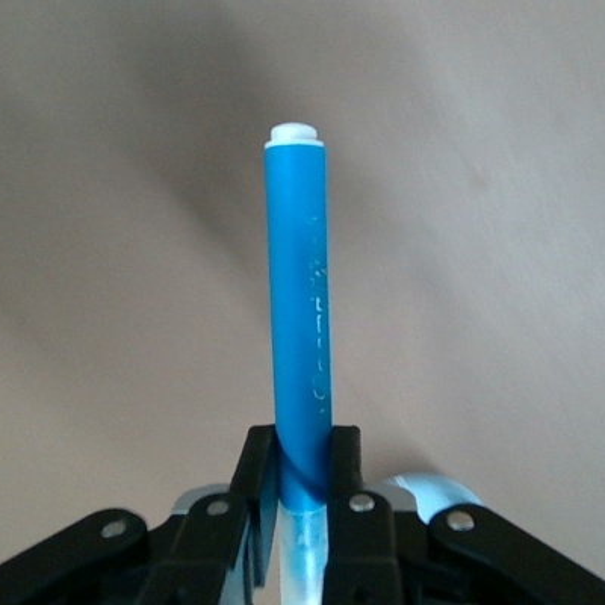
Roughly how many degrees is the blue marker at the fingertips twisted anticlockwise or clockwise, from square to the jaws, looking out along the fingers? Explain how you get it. Ends: upper (296, 123); lower (304, 603)
Axis, lower to upper (right, down, forward): (-0.02, -0.99, -0.13)
Fingers: (0.06, -0.21, 0.98)
Result: 0 deg
